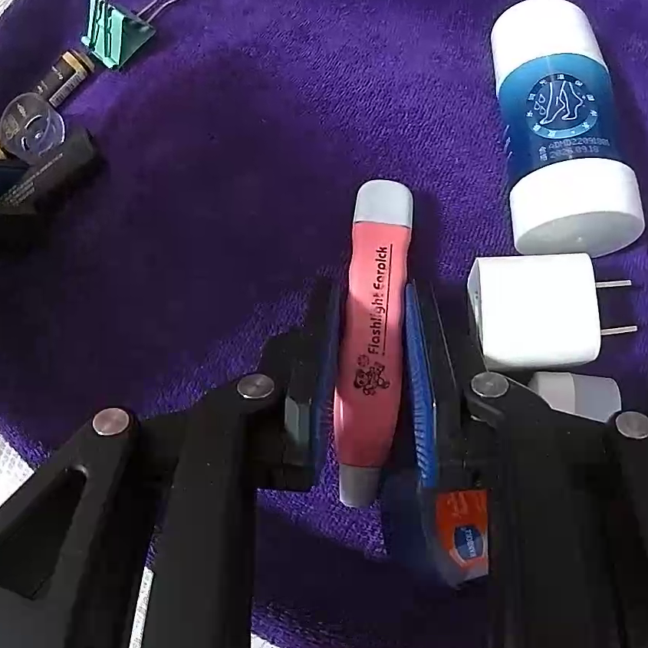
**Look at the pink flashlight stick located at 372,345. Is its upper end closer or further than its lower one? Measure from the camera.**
further

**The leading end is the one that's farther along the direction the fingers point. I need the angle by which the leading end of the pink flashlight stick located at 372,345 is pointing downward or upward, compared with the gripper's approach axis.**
47 degrees up

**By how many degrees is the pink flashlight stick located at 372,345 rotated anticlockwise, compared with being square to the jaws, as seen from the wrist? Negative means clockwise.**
-7

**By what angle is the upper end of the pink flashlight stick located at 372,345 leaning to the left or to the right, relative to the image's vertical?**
6 degrees right

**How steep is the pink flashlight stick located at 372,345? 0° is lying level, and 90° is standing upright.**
1 degree

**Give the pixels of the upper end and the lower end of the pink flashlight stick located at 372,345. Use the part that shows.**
387,180 and 355,508

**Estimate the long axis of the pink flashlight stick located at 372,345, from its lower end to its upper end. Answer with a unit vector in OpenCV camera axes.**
(0.13, -0.98, 0.16)

